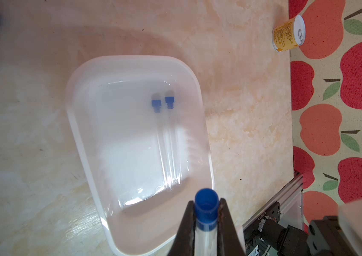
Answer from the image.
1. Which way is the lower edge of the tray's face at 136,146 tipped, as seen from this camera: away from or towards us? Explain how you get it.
Normal (right, down, forward): [0.43, 0.08, -0.90]
Result: Away
